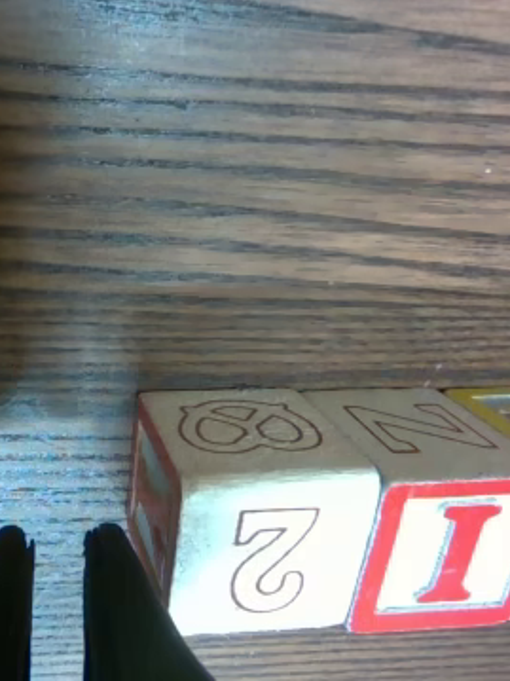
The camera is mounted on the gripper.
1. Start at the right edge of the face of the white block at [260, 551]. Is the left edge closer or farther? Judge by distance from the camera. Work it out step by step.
Normal (right, down, forward): (0.37, 0.36, -0.86)
Result: Closer.
